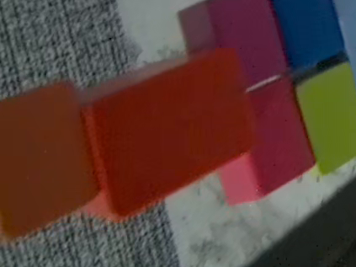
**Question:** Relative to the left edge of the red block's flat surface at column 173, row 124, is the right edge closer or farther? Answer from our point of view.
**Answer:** Farther.

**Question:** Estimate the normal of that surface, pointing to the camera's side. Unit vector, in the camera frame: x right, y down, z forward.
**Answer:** (0.25, -0.02, -0.97)

